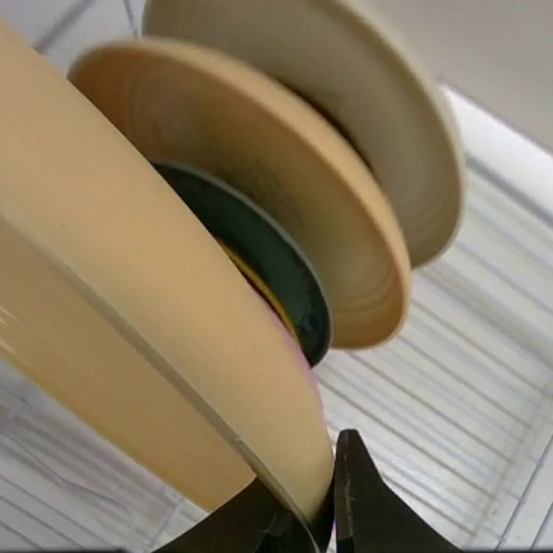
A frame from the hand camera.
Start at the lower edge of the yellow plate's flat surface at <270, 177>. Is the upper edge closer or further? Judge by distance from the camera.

closer

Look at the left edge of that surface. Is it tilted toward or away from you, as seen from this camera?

away

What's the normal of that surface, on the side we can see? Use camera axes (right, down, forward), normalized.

x=-0.42, y=0.72, z=-0.56

